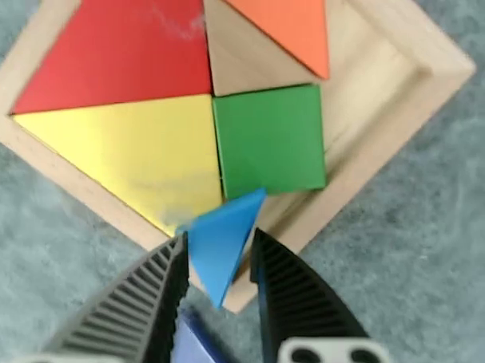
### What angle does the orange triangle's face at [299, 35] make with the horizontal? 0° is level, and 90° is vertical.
1°.

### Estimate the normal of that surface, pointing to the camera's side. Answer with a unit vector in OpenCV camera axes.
[-0.01, 0.25, -0.97]

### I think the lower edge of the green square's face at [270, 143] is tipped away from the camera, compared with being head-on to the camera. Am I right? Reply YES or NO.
YES

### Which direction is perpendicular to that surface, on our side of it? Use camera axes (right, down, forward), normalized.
[0.01, 0.25, -0.97]

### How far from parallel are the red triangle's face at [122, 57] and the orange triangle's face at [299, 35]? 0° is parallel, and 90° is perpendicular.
1°.

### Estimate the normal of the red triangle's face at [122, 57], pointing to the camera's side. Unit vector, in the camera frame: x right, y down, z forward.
[-0.01, 0.26, -0.97]

